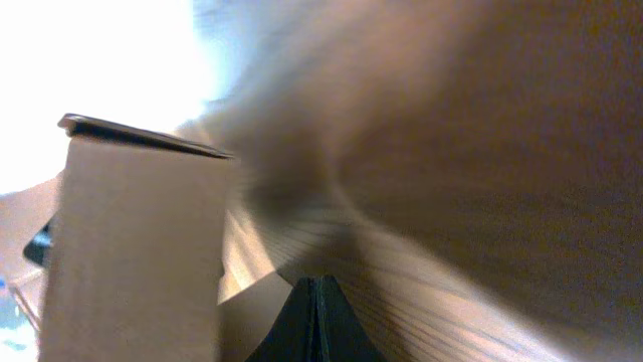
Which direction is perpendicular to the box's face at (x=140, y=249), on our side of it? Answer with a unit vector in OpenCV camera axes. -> [0.36, 0.05, -0.93]
